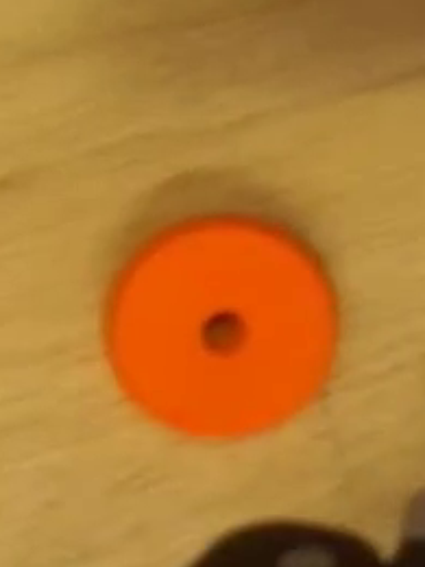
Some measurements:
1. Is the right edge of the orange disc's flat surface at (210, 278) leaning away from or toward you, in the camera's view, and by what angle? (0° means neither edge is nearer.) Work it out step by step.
Normal (right, down, forward): x=0.09, y=0.24, z=-0.97
Result: away by 5 degrees
